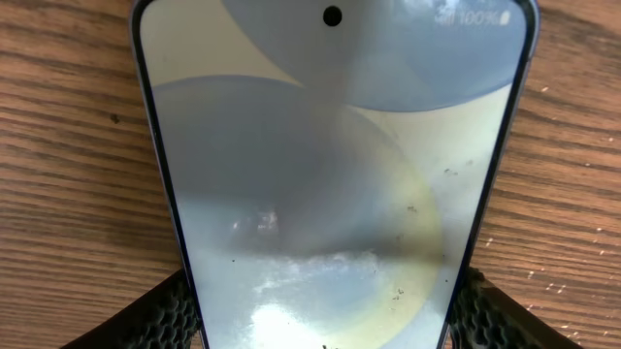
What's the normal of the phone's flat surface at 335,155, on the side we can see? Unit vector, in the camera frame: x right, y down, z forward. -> x=0.00, y=0.46, z=-0.89
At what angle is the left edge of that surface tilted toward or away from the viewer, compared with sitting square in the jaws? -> 0°.
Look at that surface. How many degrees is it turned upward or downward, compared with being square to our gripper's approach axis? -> 1° downward.
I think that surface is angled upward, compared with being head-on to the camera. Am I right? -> Nope.
